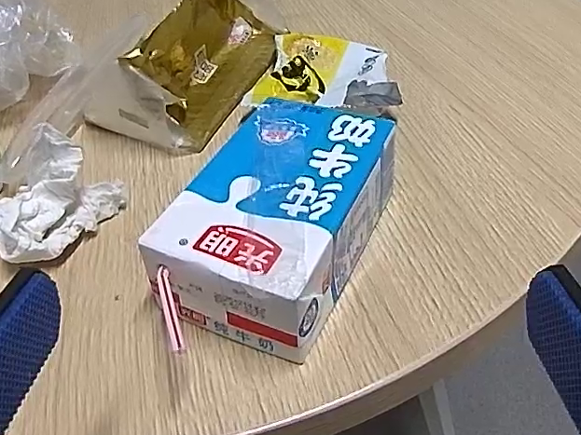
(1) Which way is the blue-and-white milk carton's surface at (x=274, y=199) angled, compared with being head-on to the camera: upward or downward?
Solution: up
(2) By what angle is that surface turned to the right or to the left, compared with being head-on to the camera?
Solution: left by 7°
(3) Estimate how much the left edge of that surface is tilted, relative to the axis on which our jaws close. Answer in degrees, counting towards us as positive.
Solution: -3
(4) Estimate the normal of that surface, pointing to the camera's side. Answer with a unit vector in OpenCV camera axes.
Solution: x=-0.06, y=-0.72, z=-0.69
